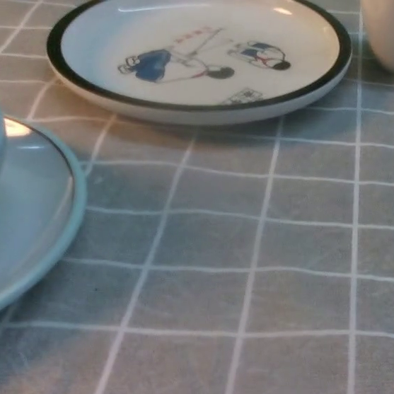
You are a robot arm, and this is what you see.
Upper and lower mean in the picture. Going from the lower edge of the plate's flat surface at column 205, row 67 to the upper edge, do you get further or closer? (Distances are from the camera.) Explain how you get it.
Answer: Normal (right, down, forward): (-0.11, -0.78, -0.62)
Result: Further.
